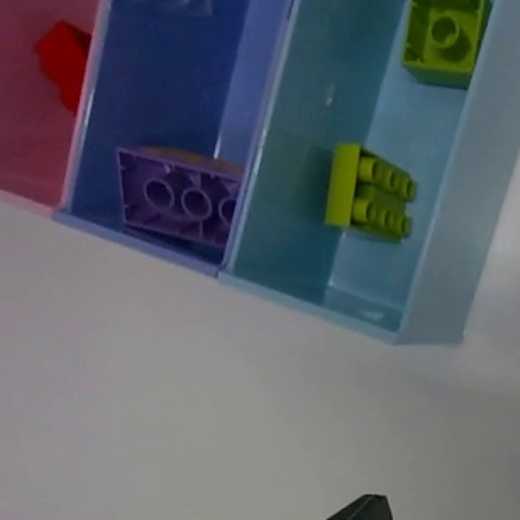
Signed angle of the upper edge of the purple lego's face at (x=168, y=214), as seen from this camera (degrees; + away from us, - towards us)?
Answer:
-13
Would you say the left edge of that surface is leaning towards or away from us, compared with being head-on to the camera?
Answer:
Away
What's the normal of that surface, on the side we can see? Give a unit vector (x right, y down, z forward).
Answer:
(-0.32, 0.25, -0.91)
